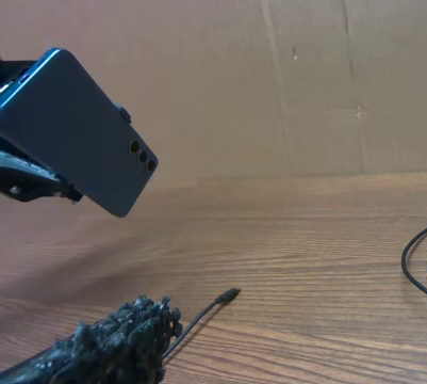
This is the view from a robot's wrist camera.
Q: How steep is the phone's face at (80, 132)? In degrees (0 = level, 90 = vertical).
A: 73°
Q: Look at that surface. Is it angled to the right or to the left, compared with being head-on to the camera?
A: To the right
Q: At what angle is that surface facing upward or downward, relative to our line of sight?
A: 13° downward
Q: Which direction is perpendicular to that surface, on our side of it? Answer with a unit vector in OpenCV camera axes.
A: [0.85, 0.24, -0.47]
